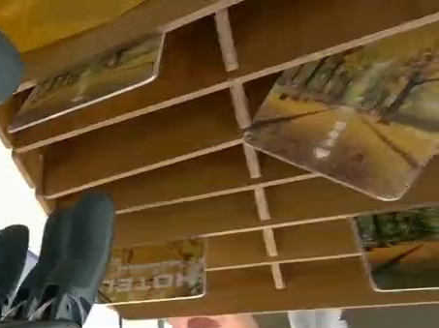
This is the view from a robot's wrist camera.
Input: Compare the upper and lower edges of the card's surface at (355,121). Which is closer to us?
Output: the lower edge
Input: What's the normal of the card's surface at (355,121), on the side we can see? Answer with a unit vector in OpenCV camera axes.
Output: x=-0.21, y=-0.25, z=-0.95
